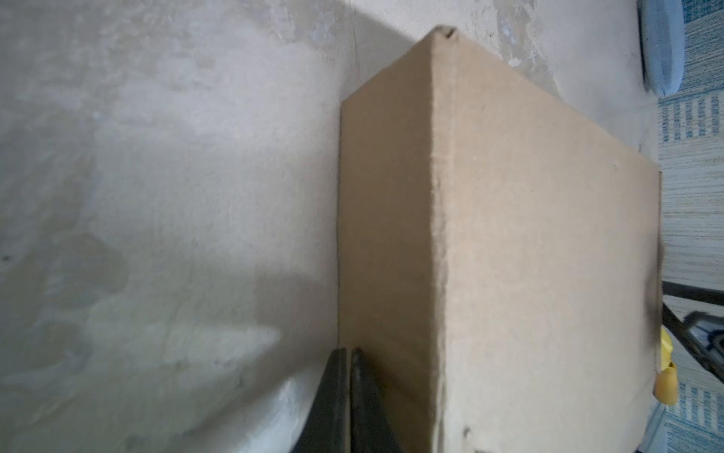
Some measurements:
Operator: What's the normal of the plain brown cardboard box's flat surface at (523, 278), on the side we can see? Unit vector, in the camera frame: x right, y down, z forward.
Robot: [0.56, 0.02, -0.83]
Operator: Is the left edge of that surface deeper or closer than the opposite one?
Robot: Closer.
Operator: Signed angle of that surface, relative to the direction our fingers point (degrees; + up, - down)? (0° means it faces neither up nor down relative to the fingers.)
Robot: 27
